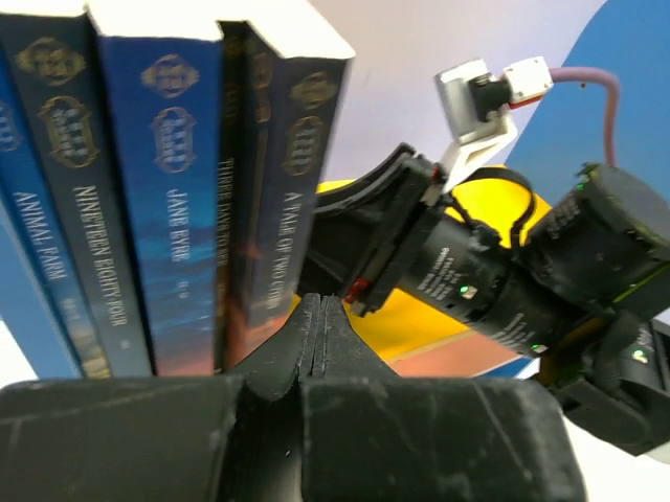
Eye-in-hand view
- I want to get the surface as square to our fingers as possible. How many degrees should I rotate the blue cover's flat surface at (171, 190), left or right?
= Turn it 25 deg left.
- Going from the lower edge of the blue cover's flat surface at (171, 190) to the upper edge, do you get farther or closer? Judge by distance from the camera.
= Closer.
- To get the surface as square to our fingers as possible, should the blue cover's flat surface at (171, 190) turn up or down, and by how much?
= Turn it 1 deg up.
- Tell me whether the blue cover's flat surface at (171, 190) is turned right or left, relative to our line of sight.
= Right.
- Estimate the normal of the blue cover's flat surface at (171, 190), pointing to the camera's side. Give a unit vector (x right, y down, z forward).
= (0.42, 0.70, -0.57)
